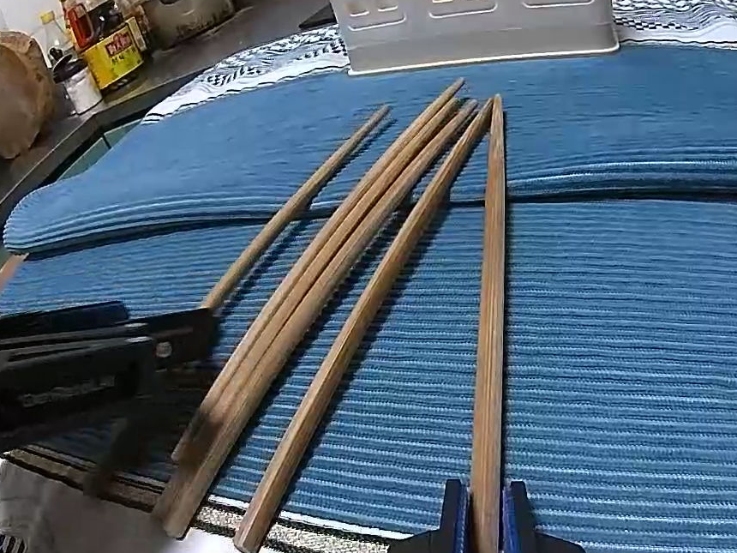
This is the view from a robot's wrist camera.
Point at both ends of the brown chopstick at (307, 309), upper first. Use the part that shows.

(473, 103) and (166, 532)

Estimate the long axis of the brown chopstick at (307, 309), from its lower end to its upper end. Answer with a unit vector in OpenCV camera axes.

[0.49, -0.70, 0.52]

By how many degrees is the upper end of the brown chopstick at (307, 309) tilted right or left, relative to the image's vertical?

36 degrees right

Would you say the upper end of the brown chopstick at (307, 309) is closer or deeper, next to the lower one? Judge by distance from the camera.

deeper

